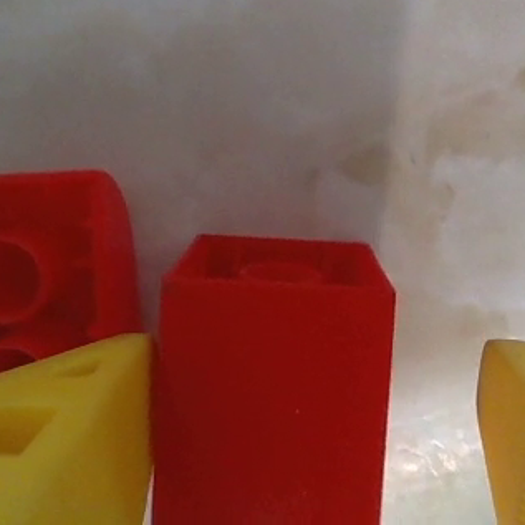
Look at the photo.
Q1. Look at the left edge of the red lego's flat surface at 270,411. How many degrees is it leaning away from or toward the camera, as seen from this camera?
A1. 2° away from the camera

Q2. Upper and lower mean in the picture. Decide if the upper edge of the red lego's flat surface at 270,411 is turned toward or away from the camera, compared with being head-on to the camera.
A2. Toward the camera

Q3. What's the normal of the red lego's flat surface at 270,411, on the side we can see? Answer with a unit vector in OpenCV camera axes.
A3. [-0.04, 0.23, -0.97]

